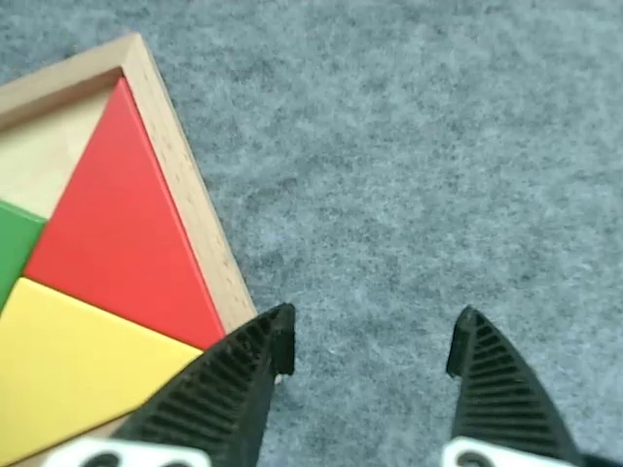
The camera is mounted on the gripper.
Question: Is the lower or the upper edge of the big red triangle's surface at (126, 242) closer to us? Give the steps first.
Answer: Normal (right, down, forward): x=-0.02, y=-0.16, z=-0.99
Result: the lower edge

